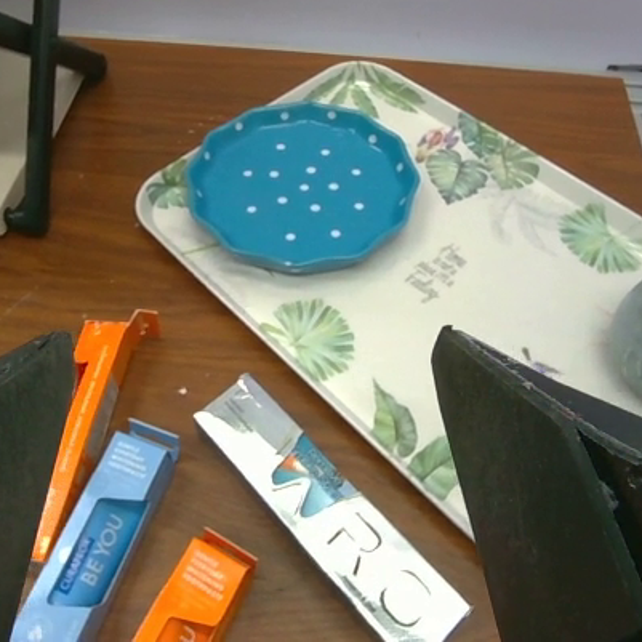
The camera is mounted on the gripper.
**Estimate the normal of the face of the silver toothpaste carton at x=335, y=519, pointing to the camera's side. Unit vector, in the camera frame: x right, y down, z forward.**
(0.05, -0.52, -0.85)

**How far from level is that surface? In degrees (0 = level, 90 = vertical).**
1 degree.

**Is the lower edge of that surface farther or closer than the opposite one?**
Closer.

